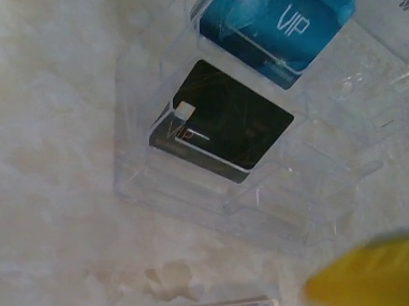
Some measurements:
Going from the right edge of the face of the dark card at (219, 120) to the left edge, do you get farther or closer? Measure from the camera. closer
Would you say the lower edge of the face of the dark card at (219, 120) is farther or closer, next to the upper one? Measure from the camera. farther
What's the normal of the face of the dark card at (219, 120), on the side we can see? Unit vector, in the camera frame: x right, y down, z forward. [0.43, 0.49, -0.76]
